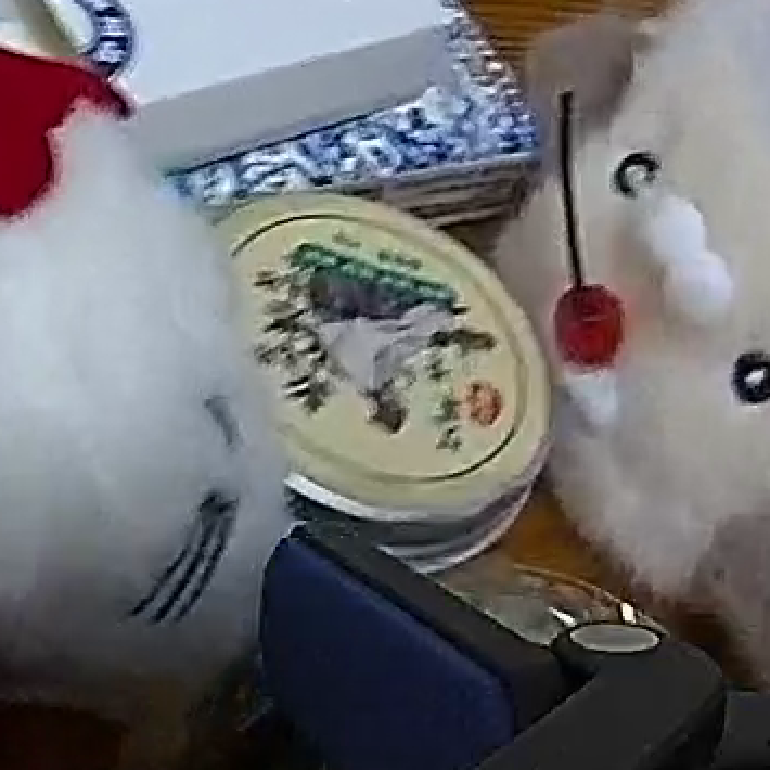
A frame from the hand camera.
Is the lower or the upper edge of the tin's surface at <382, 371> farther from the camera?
the upper edge

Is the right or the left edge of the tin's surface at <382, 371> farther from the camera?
the right edge

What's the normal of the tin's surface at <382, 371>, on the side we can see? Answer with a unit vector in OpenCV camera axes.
x=0.39, y=-0.59, z=-0.71

